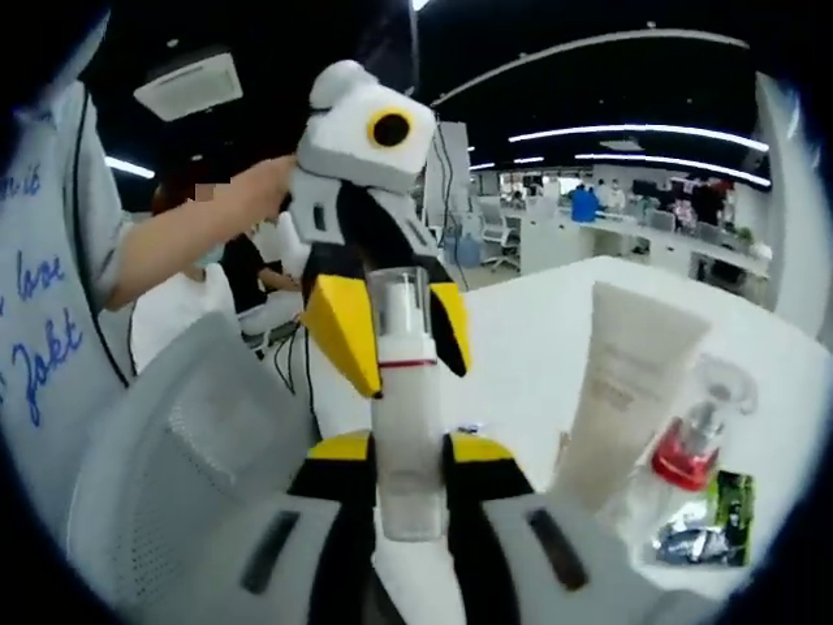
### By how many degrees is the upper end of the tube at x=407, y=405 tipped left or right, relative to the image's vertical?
1 degree left.

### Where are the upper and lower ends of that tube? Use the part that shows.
x=405, y=267 and x=411, y=541

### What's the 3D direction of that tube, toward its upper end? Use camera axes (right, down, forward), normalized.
(-0.02, -0.97, 0.24)

